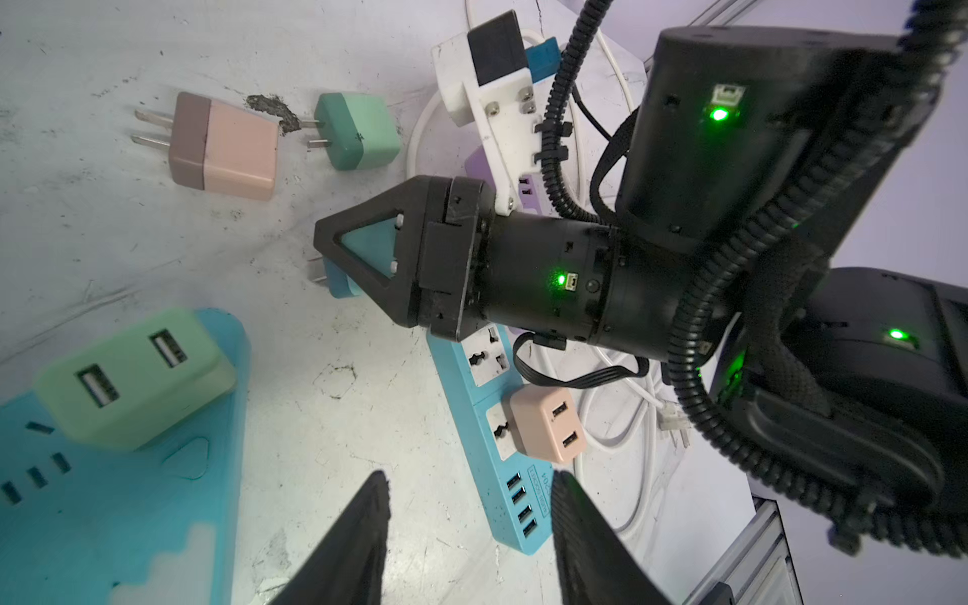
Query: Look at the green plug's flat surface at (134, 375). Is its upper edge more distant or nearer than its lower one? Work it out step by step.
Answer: Normal (right, down, forward): x=0.49, y=-0.36, z=-0.80
Result: more distant
